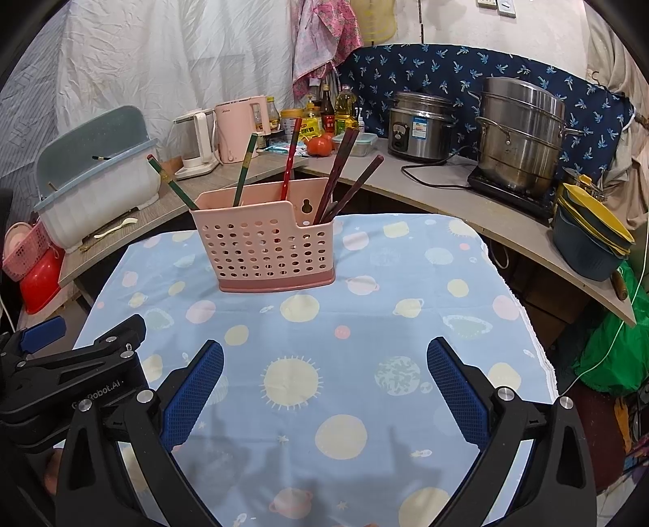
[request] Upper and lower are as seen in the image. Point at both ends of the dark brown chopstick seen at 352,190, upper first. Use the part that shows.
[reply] 382,156 and 323,225
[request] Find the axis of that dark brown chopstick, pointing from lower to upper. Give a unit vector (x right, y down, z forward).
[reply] [0.46, -0.44, -0.77]
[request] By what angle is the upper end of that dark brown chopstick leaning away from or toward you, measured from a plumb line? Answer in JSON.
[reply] {"direction": "toward", "degrees": 20}
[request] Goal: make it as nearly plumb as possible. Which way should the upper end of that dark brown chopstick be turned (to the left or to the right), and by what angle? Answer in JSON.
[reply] {"turn": "left", "degrees": 35}
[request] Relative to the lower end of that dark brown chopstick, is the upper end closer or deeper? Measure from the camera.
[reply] closer
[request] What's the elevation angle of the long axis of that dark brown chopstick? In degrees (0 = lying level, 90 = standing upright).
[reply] 52 deg
